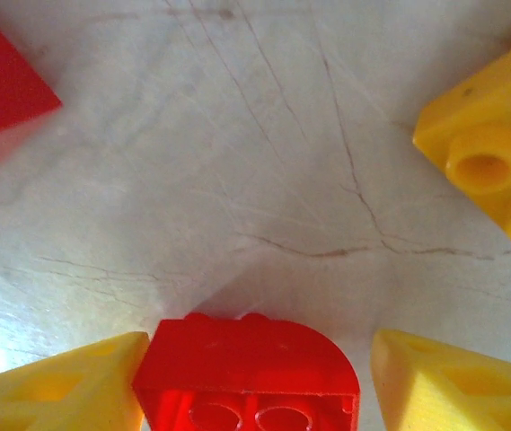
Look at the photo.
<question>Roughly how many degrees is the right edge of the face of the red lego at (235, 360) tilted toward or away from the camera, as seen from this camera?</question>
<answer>4 degrees toward the camera</answer>
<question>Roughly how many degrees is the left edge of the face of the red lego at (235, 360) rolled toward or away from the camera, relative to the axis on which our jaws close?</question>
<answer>1 degree away from the camera</answer>
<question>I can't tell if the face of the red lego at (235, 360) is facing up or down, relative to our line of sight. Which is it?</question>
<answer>up</answer>
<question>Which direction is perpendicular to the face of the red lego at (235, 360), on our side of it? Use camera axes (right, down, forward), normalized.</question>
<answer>(-0.03, -0.90, -0.43)</answer>
